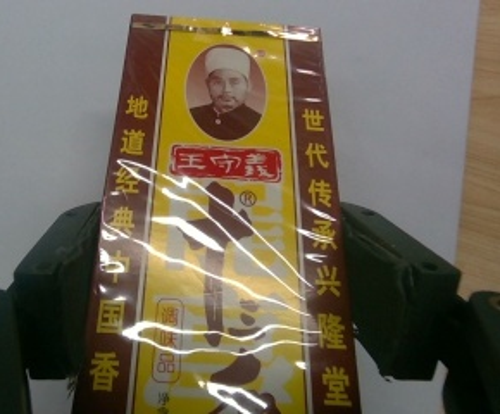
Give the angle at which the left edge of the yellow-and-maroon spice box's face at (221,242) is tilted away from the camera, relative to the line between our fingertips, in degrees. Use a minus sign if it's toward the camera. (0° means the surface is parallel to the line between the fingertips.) -1
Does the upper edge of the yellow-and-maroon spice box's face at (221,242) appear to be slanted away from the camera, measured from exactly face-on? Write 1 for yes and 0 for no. 1
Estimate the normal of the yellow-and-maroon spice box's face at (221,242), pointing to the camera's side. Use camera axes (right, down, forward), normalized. (0.19, -0.37, -0.91)
